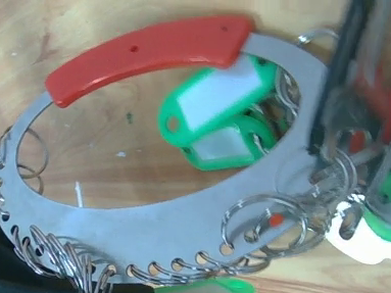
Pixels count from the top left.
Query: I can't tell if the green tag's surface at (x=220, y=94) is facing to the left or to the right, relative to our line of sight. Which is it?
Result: Left
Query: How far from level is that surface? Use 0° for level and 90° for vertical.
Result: 25 degrees
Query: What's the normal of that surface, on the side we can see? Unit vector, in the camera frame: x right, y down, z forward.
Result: [-0.50, 0.02, -0.87]
